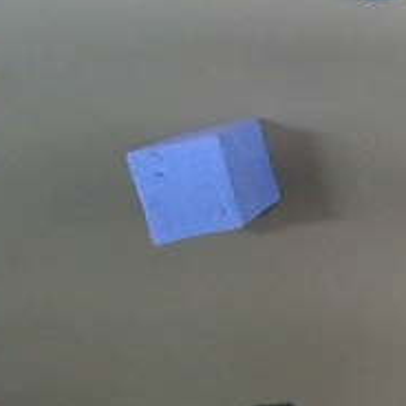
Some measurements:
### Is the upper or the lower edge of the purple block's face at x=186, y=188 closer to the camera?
The upper edge

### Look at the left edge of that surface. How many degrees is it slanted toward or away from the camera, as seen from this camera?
27 degrees away from the camera

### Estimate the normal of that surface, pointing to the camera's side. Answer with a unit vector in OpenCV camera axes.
x=-0.42, y=0.27, z=-0.87

